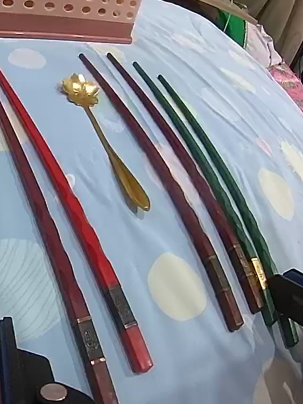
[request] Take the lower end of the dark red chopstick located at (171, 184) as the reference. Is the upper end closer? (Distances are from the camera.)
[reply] no
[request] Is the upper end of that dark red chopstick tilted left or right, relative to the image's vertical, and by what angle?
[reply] 30° left
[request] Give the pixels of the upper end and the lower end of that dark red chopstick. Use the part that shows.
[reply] (79, 54) and (237, 329)
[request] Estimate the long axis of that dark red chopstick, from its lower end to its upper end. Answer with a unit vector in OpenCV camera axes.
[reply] x=-0.42, y=-0.79, z=0.46
